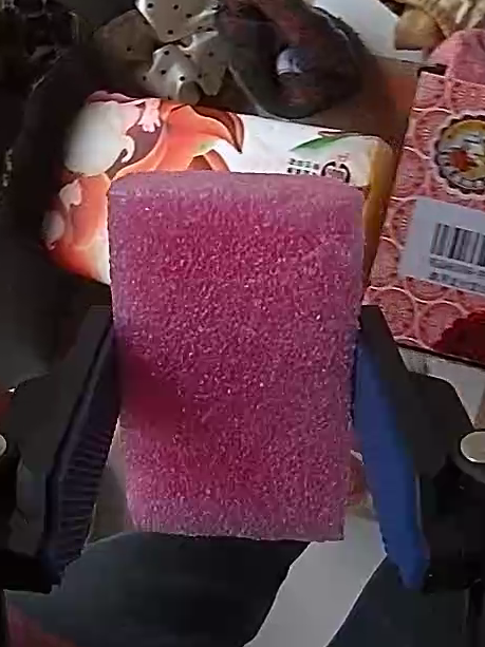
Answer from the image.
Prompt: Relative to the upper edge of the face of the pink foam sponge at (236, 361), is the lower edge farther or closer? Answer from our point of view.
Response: Farther.

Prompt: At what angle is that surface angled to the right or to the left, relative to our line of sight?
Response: 4 deg left.

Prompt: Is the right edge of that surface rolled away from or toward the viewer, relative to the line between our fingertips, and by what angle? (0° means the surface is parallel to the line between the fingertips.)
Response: 4 deg toward.

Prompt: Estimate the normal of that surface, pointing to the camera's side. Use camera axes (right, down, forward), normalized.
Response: [-0.06, 0.32, -0.95]

